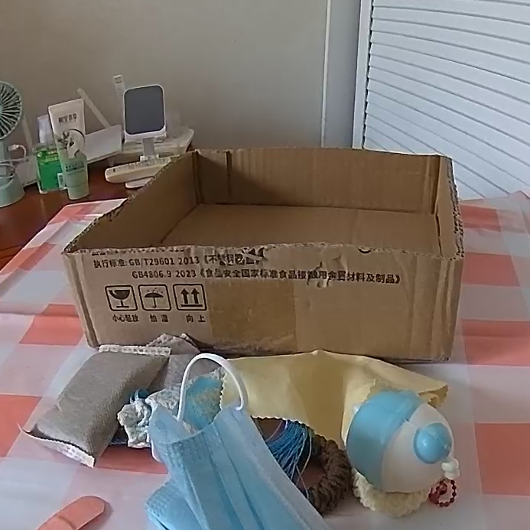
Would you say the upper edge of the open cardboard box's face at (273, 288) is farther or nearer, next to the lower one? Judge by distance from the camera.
Nearer.
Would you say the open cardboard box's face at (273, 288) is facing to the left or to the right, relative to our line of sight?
Left.
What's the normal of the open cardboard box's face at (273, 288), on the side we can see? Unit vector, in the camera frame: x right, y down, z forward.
x=-0.21, y=0.45, z=-0.87
